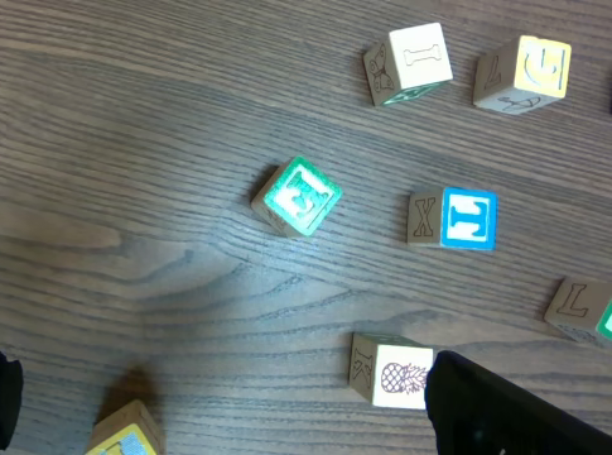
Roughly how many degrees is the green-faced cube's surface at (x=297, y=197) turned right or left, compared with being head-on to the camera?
Right by 16°.
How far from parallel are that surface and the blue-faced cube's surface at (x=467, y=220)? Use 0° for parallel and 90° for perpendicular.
2°.
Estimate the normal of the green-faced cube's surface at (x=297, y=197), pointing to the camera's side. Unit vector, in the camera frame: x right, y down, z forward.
x=0.30, y=-0.03, z=-0.95
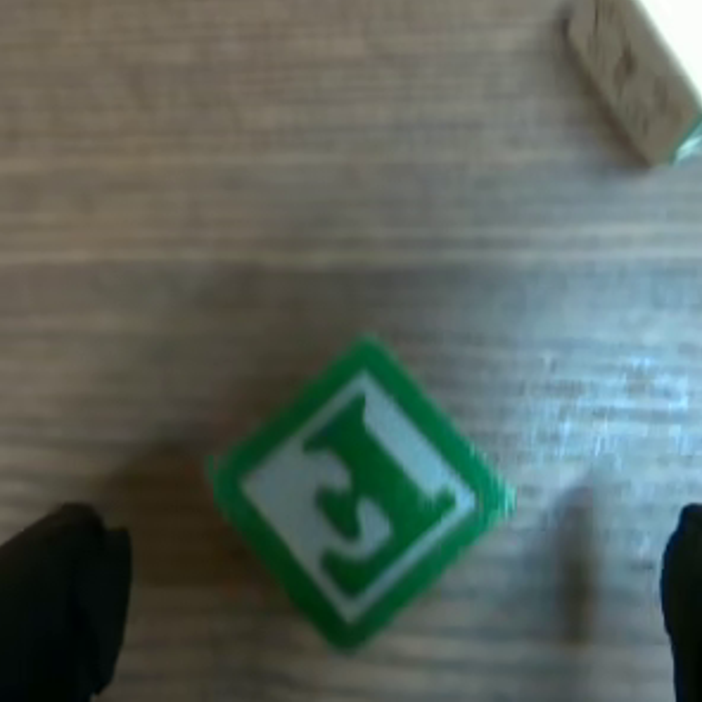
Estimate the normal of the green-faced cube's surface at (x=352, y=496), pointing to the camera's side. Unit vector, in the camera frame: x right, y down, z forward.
x=-0.08, y=-0.12, z=-0.99
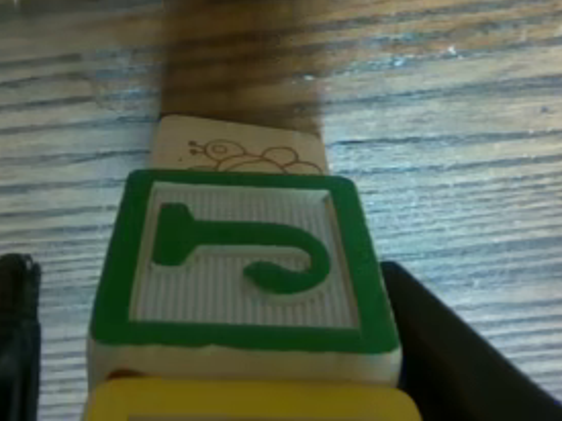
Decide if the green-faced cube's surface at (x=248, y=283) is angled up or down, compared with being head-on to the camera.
Up.
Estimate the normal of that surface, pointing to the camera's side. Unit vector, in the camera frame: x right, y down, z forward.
x=0.07, y=-0.78, z=-0.62
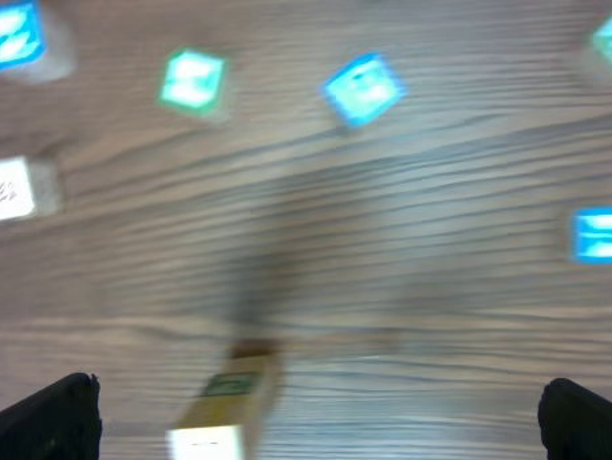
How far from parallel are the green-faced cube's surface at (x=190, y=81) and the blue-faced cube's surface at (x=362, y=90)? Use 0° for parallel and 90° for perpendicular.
1°.
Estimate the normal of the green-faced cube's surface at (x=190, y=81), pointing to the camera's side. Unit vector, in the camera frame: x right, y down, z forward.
x=-0.08, y=0.11, z=-0.99
